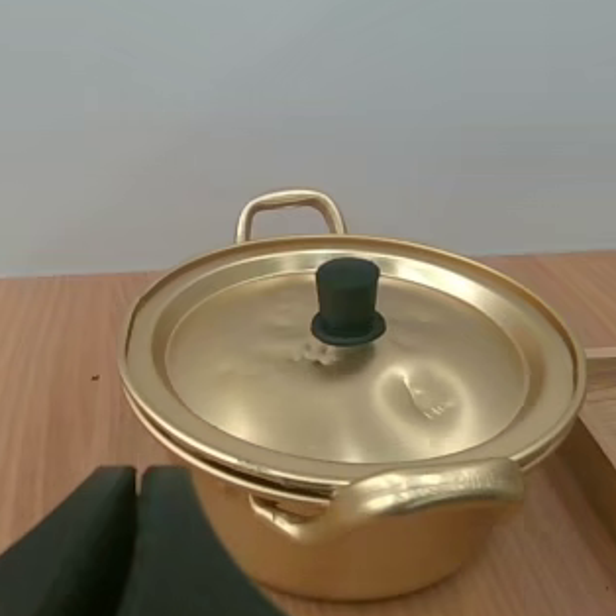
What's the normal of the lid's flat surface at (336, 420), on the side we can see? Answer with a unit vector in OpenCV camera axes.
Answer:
x=0.04, y=-0.87, z=-0.50
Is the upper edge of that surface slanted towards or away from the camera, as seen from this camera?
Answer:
away
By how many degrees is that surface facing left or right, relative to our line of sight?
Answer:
6 degrees right
